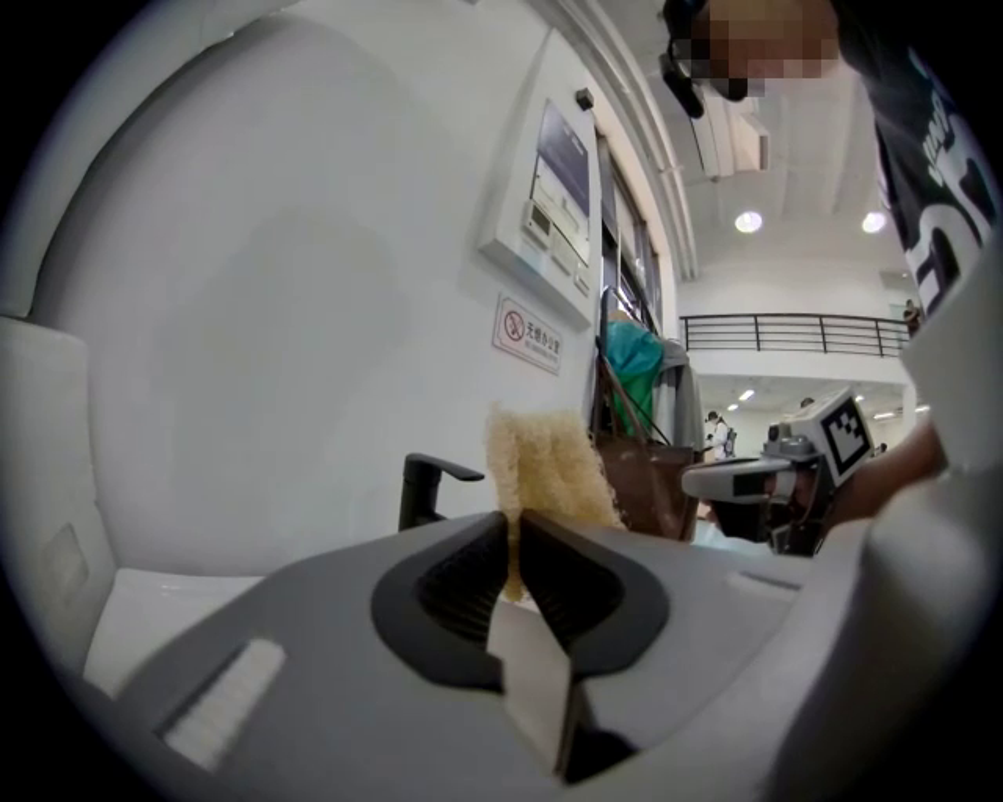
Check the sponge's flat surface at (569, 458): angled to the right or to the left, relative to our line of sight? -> Right
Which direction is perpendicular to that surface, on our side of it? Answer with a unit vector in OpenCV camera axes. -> [0.26, -0.31, -0.91]
